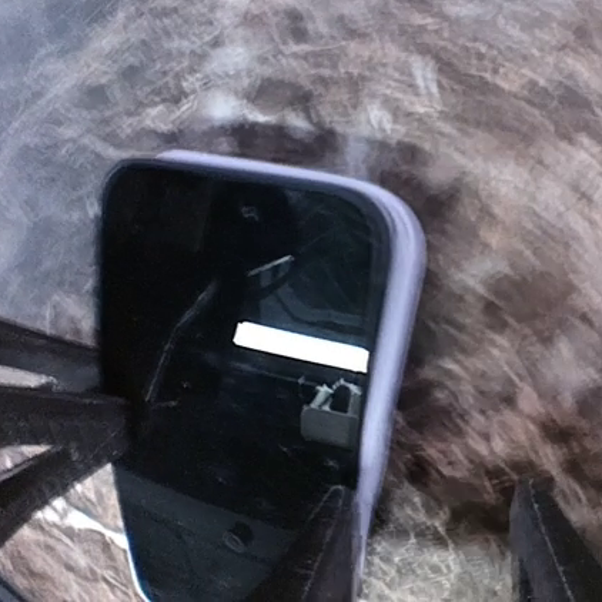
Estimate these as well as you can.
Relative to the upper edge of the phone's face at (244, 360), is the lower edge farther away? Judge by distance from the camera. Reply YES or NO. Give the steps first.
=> Normal (right, down, forward): (-0.38, 0.21, -0.90)
Result: YES
